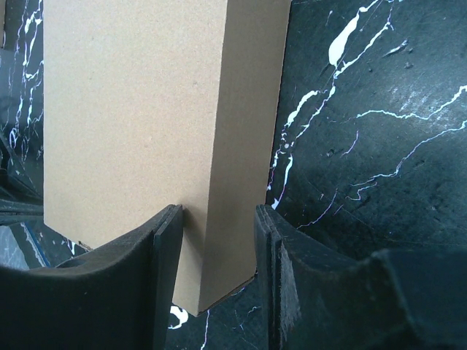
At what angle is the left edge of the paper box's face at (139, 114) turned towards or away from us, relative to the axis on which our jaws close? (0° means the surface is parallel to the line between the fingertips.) 36 degrees away
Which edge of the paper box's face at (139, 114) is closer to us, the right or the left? right
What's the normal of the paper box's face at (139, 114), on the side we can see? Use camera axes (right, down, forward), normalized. [-0.56, 0.07, -0.82]
